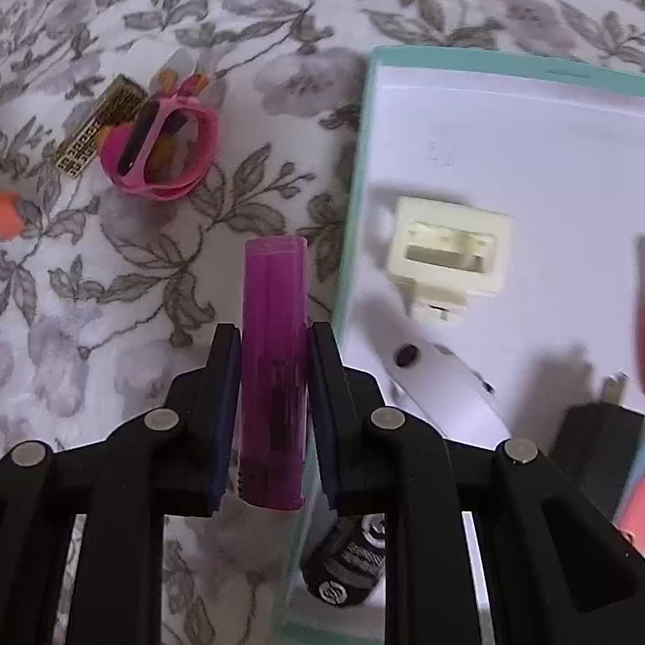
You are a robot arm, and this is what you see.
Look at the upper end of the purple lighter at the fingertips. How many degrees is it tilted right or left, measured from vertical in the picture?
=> 1 degree right.
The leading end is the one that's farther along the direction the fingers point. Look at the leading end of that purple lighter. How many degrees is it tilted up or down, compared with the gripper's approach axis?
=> 58 degrees up.
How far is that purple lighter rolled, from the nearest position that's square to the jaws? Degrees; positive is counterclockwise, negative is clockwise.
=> -1
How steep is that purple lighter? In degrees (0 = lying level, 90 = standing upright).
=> 6 degrees.
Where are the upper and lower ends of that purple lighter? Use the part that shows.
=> (274,235) and (269,511)
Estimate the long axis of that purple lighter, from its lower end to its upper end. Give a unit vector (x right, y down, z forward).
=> (-0.01, -1.00, 0.07)
